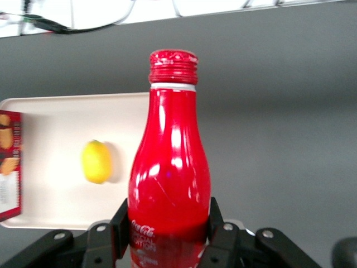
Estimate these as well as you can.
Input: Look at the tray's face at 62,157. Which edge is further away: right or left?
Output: left
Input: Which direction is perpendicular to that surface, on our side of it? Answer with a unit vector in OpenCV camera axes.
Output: (-0.10, -0.04, -0.99)
